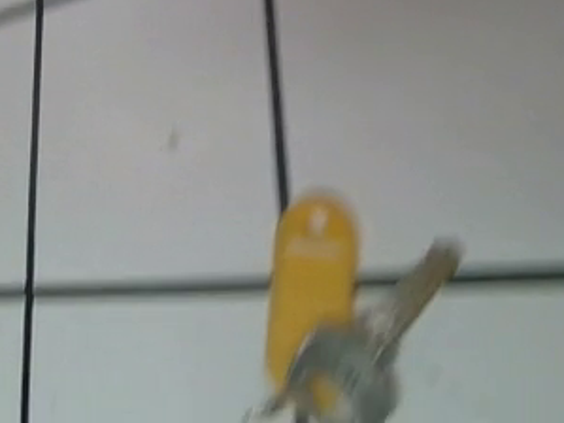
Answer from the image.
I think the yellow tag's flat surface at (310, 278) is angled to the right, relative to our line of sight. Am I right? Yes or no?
No
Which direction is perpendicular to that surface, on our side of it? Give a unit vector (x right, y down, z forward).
x=-0.53, y=-0.03, z=-0.84
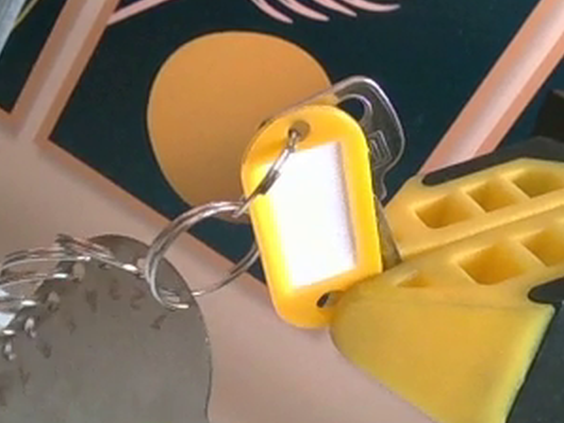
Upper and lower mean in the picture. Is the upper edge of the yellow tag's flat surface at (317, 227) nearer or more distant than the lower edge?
Nearer
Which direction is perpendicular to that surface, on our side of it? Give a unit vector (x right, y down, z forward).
x=0.29, y=0.55, z=-0.78
